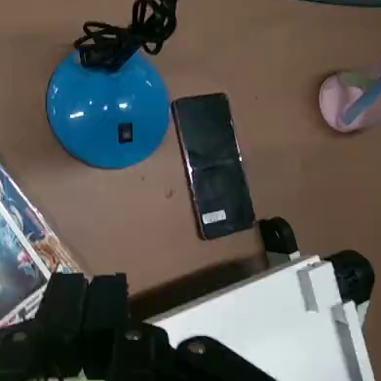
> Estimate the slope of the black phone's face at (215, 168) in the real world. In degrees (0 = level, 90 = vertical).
1 deg
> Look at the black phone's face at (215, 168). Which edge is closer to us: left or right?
The left edge
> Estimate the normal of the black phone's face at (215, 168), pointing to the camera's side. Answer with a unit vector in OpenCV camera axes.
(0.47, -0.06, -0.88)
